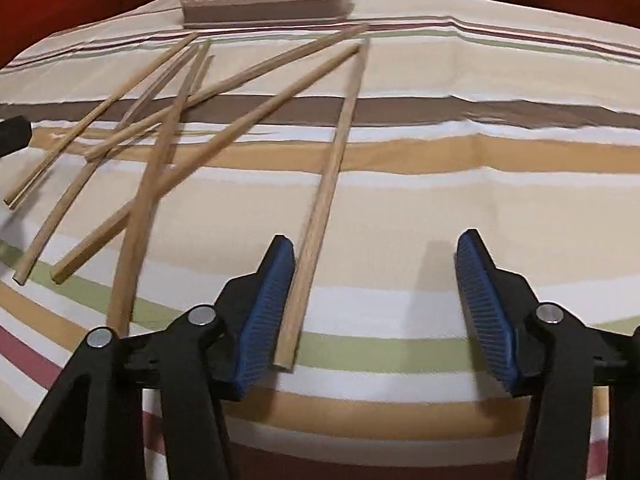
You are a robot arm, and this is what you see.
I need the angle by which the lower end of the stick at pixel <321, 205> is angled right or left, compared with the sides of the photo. 15 degrees left
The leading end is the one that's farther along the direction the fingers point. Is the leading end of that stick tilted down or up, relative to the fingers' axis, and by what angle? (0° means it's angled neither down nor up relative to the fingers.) 24 degrees up
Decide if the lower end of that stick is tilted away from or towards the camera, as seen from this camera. towards
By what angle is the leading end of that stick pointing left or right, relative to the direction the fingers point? 6 degrees right
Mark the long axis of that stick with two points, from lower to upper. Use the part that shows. <281, 369> and <368, 40>
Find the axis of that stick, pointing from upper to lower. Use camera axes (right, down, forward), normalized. x=-0.19, y=0.79, z=-0.59
